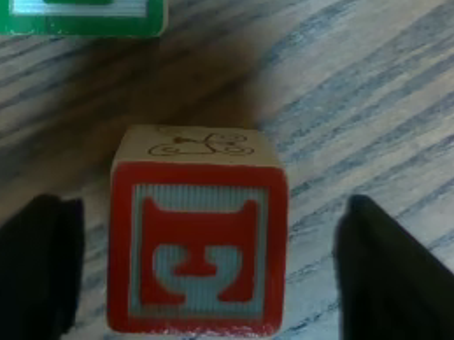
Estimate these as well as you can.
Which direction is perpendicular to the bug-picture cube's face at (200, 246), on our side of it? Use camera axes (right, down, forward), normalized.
[0.06, 0.25, -0.97]
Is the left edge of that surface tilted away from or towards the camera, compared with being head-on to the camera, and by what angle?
towards the camera by 1°
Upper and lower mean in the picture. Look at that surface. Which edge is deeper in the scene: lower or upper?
the lower edge
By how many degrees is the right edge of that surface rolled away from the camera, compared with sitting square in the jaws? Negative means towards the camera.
0
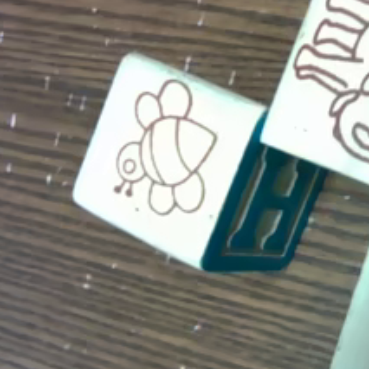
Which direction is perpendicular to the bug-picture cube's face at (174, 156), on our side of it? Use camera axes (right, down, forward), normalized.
[-0.60, -0.14, -0.78]
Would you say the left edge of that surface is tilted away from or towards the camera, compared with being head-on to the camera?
away from the camera
